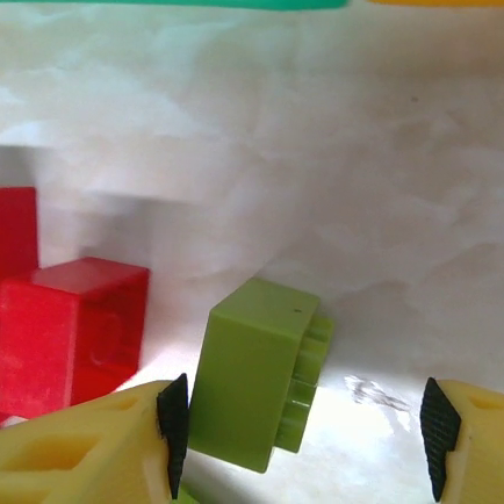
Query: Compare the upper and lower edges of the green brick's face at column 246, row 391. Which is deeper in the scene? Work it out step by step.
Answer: Normal (right, down, forward): x=-0.17, y=0.14, z=-0.98
Result: The lower edge
